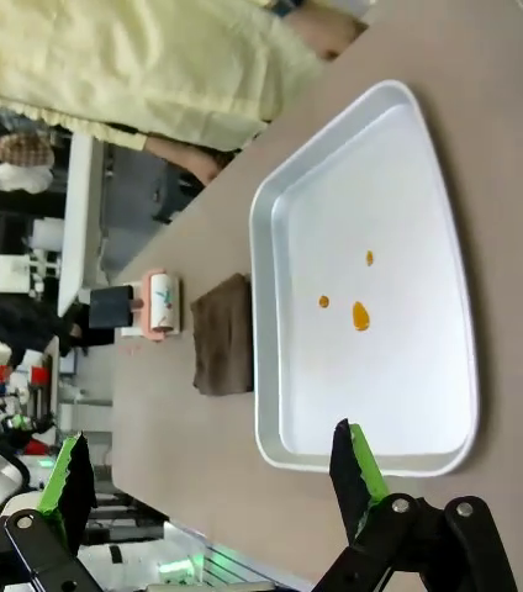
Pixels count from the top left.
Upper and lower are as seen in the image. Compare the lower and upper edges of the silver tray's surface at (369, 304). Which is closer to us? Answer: Lower.
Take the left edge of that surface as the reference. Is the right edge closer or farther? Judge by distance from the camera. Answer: Closer.
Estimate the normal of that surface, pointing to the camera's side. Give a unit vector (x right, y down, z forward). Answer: x=-0.83, y=-0.11, z=-0.55
